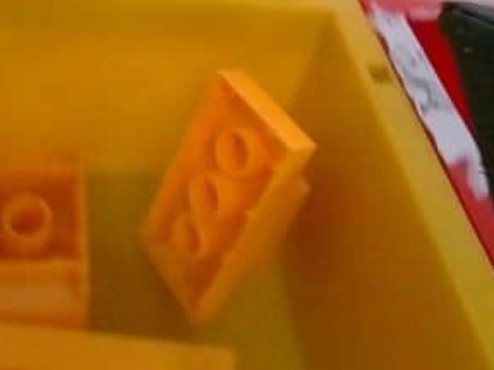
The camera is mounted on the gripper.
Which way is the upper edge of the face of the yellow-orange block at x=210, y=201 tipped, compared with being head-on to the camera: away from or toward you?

Toward

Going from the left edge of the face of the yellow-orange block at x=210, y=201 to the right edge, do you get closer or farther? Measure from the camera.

Closer

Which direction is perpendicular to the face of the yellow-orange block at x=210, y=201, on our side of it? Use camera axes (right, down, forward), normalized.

[-0.69, 0.15, -0.71]

